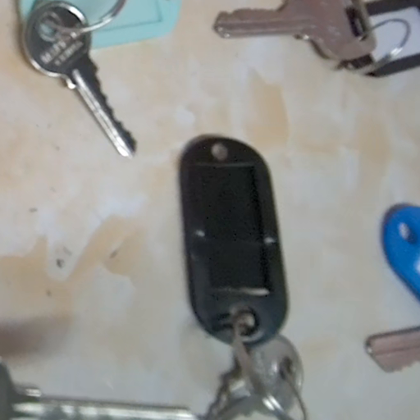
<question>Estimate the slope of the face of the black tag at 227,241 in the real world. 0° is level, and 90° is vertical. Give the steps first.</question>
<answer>Normal (right, down, forward): x=0.54, y=-0.14, z=-0.83
Up: x=0.68, y=-0.13, z=-0.72
Result: 10°.</answer>
